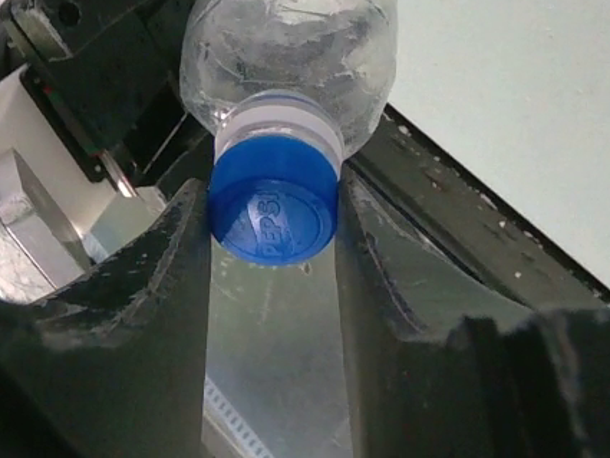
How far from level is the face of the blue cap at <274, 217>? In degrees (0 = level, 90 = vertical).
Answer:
37 deg
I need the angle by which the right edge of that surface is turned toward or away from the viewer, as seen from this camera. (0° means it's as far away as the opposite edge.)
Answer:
5 deg toward the viewer
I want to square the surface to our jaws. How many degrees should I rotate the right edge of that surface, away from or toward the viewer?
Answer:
turn it 3 deg away from the viewer
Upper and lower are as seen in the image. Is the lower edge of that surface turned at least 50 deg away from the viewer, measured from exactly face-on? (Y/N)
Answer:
N
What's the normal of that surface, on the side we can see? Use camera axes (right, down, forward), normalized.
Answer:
x=-0.03, y=0.54, z=-0.84
